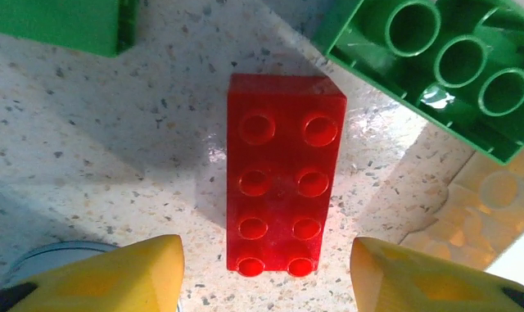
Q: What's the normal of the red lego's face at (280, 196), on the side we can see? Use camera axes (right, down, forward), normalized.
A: [0.03, 0.47, -0.88]
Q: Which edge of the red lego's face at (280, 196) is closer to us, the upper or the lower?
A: Upper
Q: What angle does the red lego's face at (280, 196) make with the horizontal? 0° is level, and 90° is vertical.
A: 1 degree
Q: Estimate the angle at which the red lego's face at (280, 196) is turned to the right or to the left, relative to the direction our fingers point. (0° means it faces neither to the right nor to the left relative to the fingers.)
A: 3 degrees right
